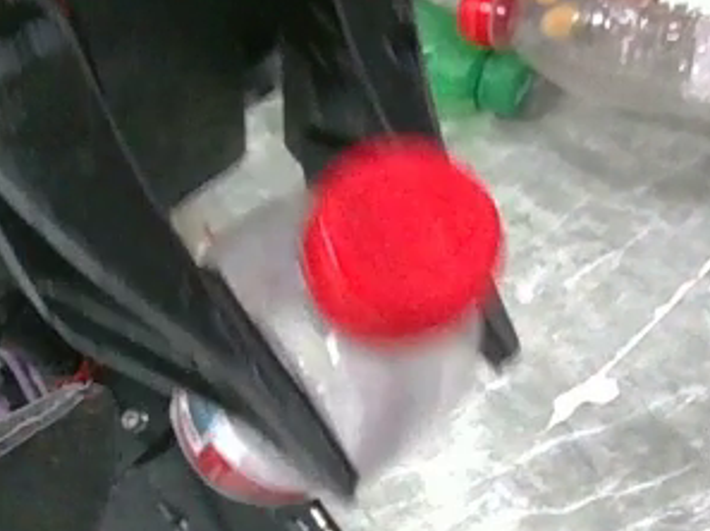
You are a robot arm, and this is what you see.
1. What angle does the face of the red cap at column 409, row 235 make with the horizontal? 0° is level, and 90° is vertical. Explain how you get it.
Normal (right, down, forward): [0.08, -0.36, -0.93]
Up: [-0.47, -0.36, -0.81]
Result: 33°.
